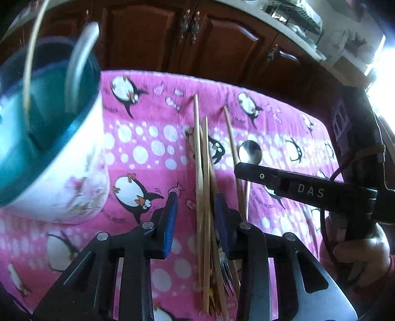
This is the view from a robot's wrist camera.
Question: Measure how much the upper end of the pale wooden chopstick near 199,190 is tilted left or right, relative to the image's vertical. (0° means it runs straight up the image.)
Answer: Left by 1°

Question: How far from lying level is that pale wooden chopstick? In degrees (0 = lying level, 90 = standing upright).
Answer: 8°

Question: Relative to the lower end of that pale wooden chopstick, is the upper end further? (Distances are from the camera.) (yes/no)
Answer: Yes

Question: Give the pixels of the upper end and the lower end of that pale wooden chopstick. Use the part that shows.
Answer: 196,94 and 201,286

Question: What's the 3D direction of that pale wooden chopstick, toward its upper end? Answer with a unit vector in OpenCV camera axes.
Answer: [-0.02, -0.91, 0.42]

